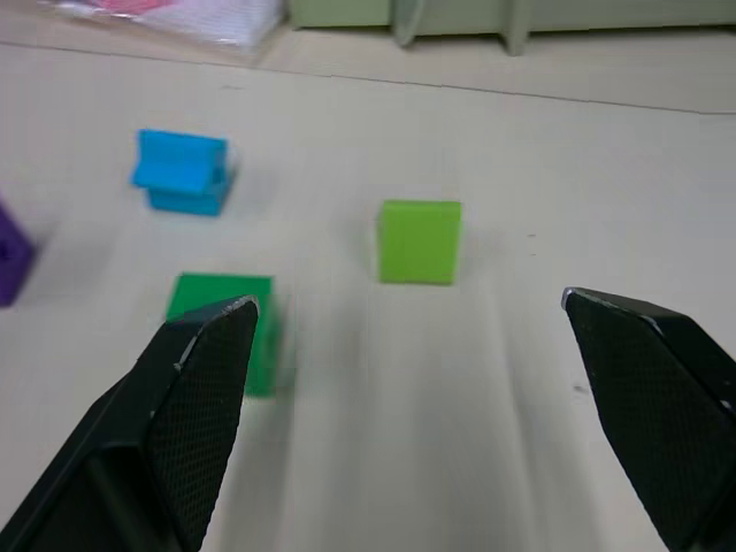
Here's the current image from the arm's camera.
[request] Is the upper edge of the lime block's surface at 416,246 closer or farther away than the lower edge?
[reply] Closer.
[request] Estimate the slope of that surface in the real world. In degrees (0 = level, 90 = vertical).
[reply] 80°.
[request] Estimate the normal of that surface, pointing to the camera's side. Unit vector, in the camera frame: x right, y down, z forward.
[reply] x=-0.03, y=0.65, z=-0.76
